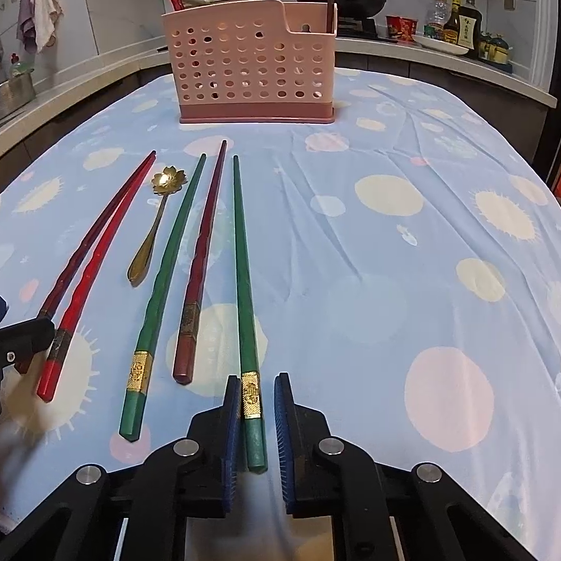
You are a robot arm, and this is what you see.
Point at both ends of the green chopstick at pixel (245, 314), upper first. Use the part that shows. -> (235, 155) and (257, 473)
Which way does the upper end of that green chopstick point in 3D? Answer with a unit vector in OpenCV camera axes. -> (-0.12, -0.73, 0.67)
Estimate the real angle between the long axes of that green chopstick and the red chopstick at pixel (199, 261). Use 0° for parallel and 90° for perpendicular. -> 4 deg
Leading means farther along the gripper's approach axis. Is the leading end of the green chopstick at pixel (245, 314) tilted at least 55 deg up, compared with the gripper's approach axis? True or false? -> false
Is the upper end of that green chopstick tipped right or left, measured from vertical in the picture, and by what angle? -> left by 4 deg
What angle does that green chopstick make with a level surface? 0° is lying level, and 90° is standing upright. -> 0 deg
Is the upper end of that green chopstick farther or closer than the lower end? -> farther
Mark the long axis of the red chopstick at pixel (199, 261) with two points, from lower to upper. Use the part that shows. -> (181, 384) and (225, 140)
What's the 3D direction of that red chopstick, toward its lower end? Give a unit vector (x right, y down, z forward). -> (0.05, 0.73, -0.68)
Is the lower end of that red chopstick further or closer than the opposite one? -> closer
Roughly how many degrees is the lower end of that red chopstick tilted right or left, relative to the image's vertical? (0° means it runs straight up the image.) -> left by 10 deg
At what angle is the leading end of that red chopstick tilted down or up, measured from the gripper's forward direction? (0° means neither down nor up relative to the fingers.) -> up by 37 deg
